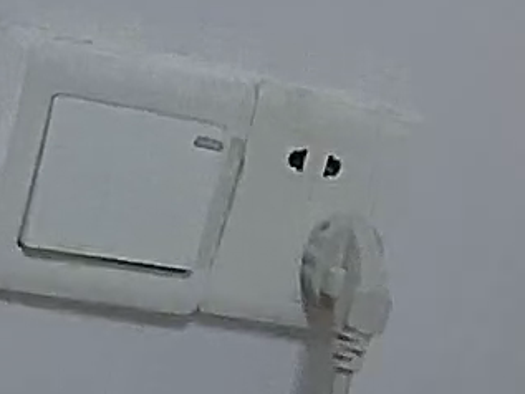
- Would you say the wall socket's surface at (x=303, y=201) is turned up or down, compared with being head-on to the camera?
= Down.
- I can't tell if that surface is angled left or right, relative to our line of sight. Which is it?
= Right.
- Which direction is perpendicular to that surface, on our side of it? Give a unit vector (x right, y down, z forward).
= x=0.55, y=0.32, z=-0.78
